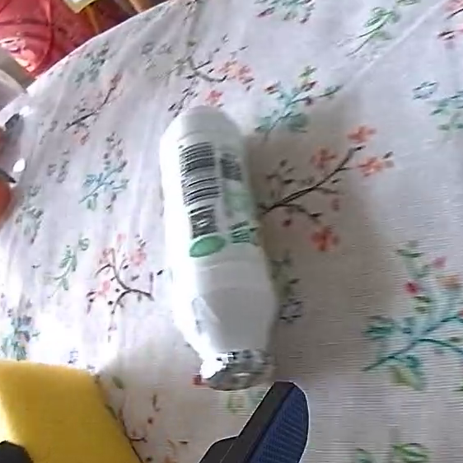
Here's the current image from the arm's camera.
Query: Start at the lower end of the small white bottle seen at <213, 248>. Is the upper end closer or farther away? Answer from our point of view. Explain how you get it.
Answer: Ends: upper <202, 105>; lower <237, 389>
Axis, lower to upper (right, down, forward): x=-0.13, y=-0.86, z=0.49
Result: Farther away
